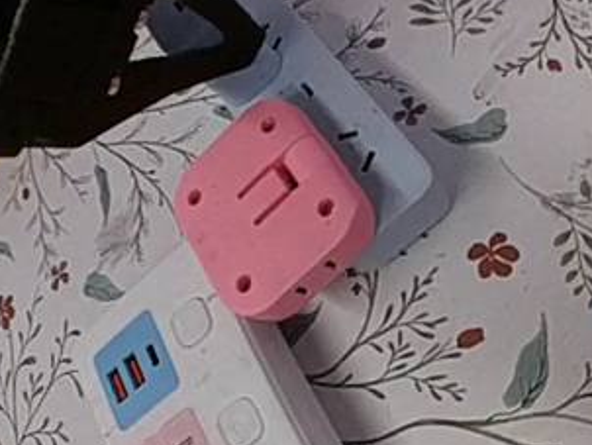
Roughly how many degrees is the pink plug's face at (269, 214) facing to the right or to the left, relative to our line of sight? Left by 35 degrees.
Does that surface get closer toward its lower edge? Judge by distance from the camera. Yes.
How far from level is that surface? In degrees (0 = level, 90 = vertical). 3 degrees.
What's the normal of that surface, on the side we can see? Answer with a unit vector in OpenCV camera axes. [-0.51, -0.28, -0.81]
